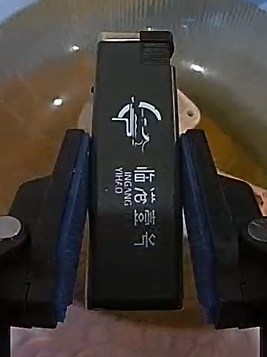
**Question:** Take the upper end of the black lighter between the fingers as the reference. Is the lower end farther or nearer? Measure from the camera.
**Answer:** Nearer

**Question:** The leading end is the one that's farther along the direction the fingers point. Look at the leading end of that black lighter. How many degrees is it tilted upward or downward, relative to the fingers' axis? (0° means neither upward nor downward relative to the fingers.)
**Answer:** 43 deg up

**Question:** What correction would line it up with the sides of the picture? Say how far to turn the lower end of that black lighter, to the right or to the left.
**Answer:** Turn it 2 deg right

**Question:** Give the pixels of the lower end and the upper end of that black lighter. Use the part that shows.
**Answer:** <130, 312> and <141, 29>

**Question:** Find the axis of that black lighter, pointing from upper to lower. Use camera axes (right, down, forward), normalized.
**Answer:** (-0.04, 0.97, -0.22)

